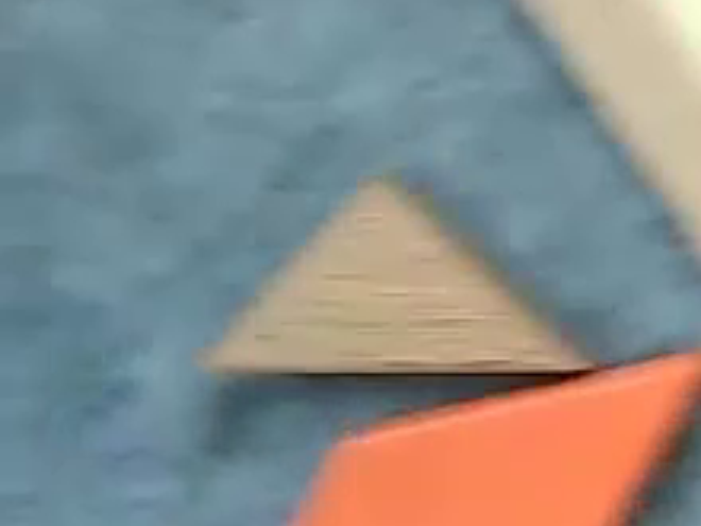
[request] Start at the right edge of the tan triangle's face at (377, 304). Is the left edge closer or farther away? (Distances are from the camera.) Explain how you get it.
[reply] Normal (right, down, forward): (-0.45, 0.13, -0.88)
Result: Farther away
